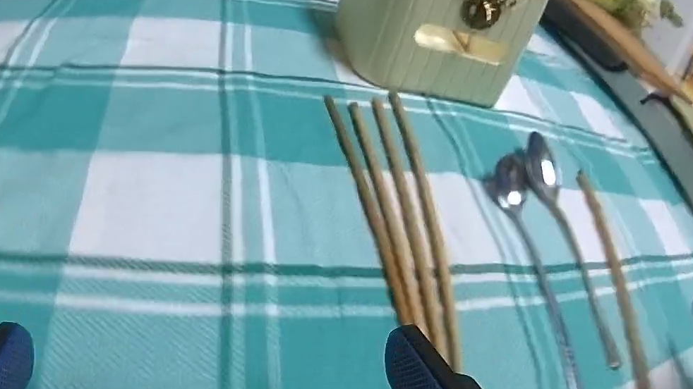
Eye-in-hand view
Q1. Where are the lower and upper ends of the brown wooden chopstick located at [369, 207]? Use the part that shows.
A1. [405, 321] and [327, 95]

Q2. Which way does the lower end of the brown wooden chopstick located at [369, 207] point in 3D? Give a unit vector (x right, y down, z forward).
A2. (0.25, 0.76, -0.61)

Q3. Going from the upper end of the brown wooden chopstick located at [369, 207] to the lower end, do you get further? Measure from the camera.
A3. No.

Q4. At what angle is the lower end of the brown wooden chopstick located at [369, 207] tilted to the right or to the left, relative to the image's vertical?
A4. 19 degrees right.

